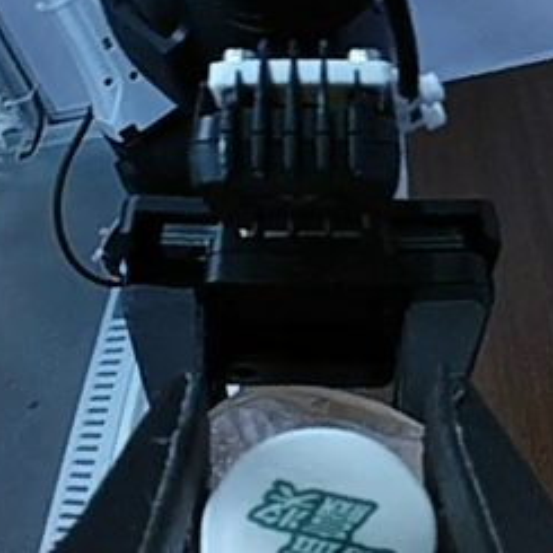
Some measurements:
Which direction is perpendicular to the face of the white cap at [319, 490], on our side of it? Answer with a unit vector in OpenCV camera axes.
[-0.07, -0.38, -0.92]

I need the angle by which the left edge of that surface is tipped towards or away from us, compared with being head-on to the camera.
away by 1°

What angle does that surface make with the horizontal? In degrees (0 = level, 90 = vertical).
22°

